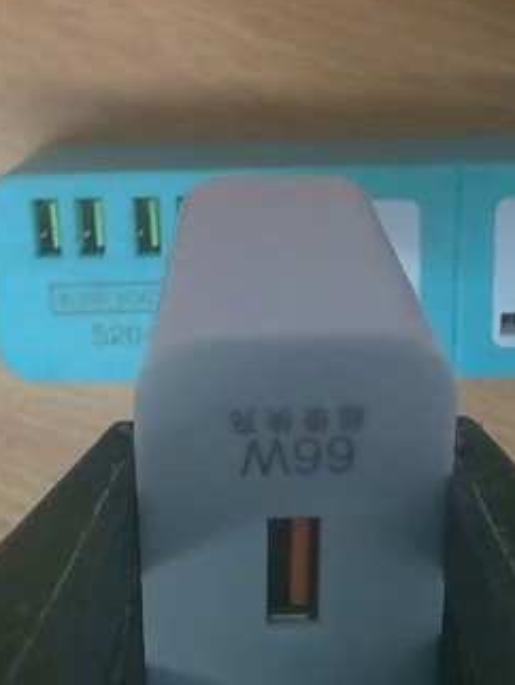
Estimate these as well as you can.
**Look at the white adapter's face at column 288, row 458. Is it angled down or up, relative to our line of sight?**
down

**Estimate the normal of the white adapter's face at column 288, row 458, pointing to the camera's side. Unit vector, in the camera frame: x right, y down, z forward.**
(-0.02, 0.40, -0.91)

